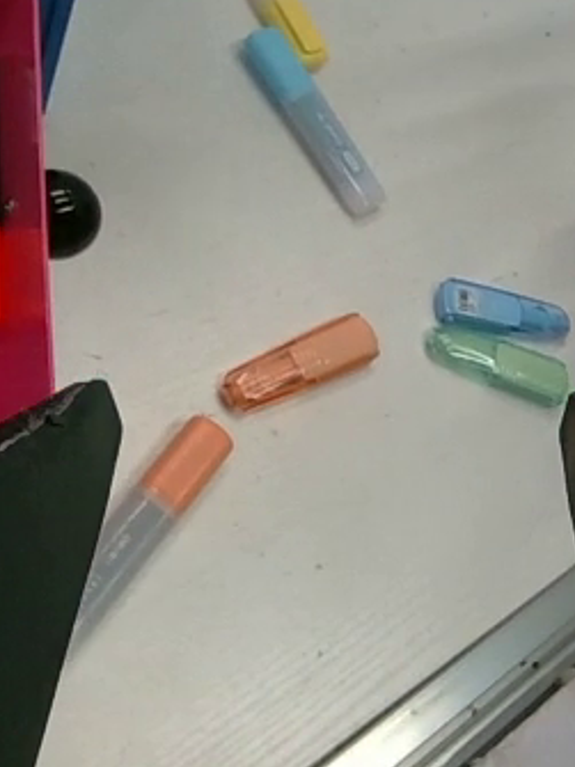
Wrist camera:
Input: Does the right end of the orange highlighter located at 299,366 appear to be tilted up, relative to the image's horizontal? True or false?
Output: true
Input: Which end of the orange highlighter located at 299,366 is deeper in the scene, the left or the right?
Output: right
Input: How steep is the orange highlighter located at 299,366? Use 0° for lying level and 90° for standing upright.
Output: 3 degrees
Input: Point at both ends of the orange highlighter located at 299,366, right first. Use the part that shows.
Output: 373,331 and 223,401
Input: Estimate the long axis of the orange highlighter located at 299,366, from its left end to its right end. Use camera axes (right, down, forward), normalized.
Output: (0.83, -0.39, 0.40)
